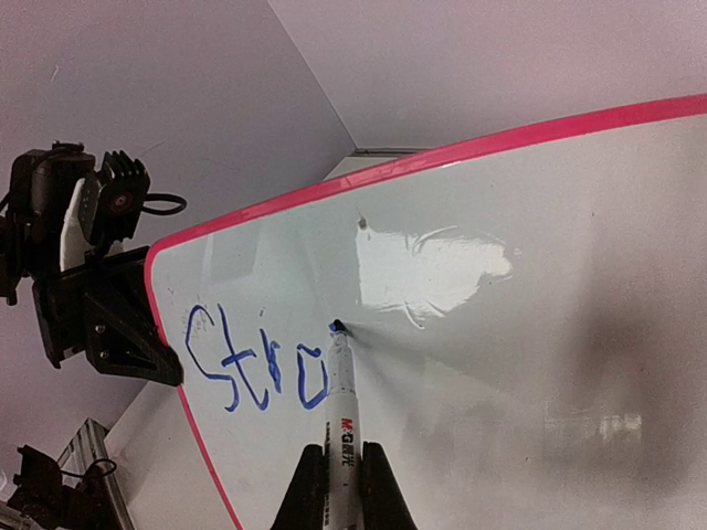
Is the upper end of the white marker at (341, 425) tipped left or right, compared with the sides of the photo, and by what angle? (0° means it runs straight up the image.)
1 degree left.
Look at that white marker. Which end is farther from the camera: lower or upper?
The upper end.
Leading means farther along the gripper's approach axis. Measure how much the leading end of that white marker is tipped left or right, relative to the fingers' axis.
1 degree left.
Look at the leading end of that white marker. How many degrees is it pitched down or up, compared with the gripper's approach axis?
4 degrees down.
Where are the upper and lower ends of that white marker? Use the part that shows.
(339, 320) and (344, 529)
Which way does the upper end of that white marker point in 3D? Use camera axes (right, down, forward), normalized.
(-0.04, -0.38, 0.92)
